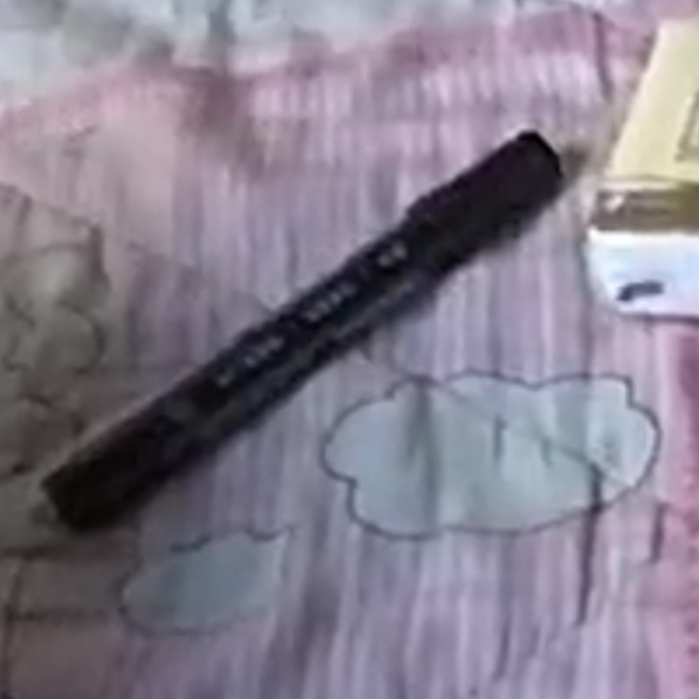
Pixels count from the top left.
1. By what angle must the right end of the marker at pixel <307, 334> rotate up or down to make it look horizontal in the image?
Turn it down by 36°.
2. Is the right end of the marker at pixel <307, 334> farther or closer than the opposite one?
Farther.
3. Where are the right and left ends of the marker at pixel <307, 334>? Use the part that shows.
<560, 152> and <54, 517>
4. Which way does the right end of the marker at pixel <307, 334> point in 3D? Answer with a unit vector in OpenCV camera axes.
[0.77, -0.56, 0.29]
